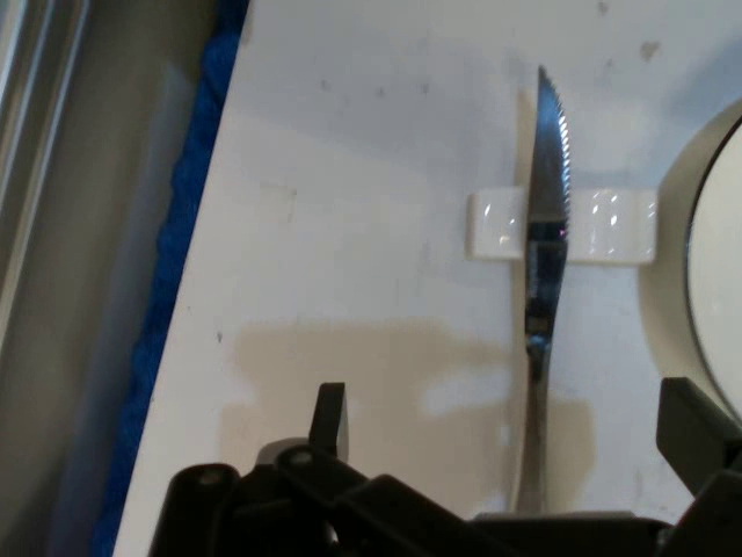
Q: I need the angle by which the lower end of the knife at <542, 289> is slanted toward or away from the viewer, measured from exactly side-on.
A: 8 deg away.
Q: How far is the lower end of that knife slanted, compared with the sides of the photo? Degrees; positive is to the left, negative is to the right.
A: 3
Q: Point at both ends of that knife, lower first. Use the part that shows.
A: <531, 513> and <556, 66>
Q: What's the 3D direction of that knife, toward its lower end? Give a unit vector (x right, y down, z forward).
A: x=-0.03, y=0.99, z=0.12
